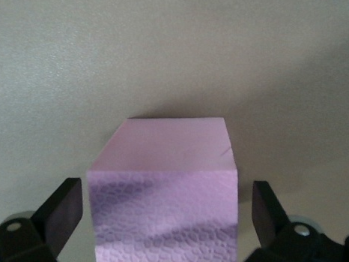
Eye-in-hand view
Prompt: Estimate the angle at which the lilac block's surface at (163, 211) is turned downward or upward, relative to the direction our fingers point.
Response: 5° downward

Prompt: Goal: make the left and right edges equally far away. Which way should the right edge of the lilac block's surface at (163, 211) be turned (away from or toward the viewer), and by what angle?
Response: turn it 7° away from the viewer

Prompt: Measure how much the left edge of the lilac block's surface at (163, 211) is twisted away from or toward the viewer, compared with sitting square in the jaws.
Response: 2° away from the viewer

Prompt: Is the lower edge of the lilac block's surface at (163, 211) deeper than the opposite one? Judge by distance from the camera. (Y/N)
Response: Y

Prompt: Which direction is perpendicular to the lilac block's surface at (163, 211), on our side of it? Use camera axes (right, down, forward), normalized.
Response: (-0.08, 0.33, -0.94)

